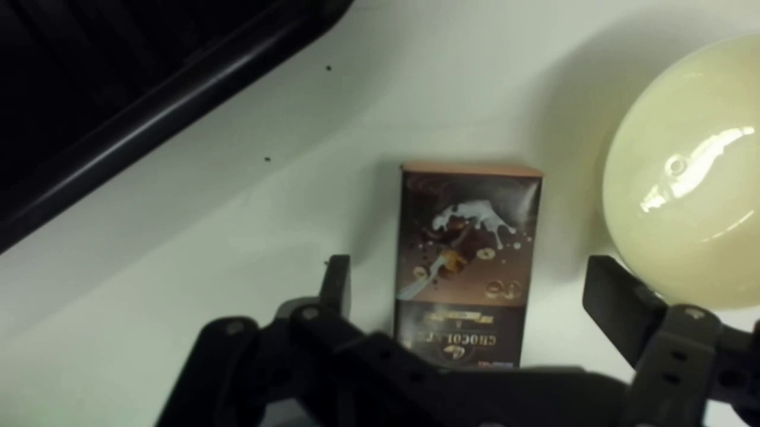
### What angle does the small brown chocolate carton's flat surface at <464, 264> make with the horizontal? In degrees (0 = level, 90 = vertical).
1°

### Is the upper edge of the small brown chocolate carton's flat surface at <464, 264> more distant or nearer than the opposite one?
nearer

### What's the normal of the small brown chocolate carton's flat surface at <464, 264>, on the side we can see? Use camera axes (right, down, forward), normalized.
[-0.04, 0.22, -0.98]

